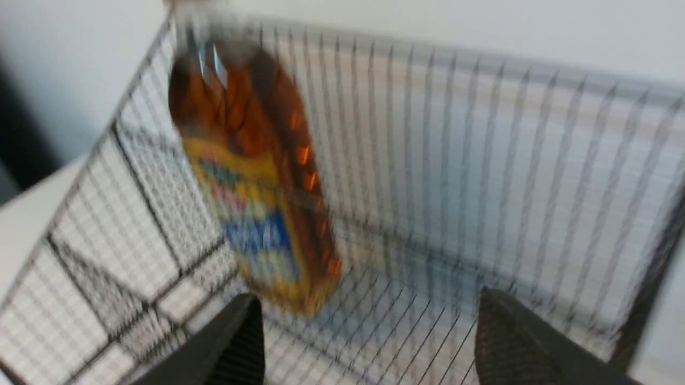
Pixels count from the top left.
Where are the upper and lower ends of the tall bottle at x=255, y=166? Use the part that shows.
x=196, y=0 and x=309, y=317
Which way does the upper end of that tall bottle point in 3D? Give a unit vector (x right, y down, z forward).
(-0.17, -0.76, -0.62)
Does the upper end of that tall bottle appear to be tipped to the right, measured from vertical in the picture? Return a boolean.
false
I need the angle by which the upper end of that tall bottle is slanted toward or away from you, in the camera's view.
37° toward
